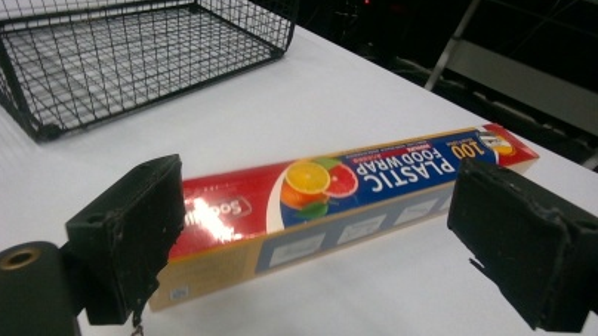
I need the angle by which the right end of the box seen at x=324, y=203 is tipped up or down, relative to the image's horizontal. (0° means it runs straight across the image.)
Up by 20°.
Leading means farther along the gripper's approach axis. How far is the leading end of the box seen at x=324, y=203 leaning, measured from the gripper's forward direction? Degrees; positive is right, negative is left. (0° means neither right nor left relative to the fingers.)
60
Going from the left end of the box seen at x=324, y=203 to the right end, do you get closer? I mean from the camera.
No.
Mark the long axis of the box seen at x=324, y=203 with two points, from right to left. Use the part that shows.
x=524, y=130 and x=141, y=269
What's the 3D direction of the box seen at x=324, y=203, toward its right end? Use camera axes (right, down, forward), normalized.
x=0.84, y=-0.24, z=0.49
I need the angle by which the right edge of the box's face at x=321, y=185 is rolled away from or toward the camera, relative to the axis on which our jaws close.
Away by 11°.
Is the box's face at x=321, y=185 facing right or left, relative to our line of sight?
Right.
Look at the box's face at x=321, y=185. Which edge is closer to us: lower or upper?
Lower.
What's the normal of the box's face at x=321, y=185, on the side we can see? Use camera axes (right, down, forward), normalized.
x=0.23, y=-0.68, z=-0.69
